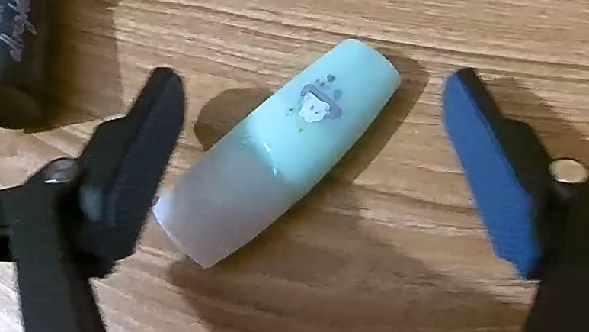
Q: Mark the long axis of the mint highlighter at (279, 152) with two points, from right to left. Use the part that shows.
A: (380, 52) and (173, 245)
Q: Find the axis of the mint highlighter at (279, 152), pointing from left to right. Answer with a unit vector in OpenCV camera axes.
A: [0.70, -0.69, 0.19]
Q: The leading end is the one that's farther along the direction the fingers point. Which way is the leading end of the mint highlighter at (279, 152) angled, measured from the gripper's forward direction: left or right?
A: Right
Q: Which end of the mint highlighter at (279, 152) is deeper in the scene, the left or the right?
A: The right end
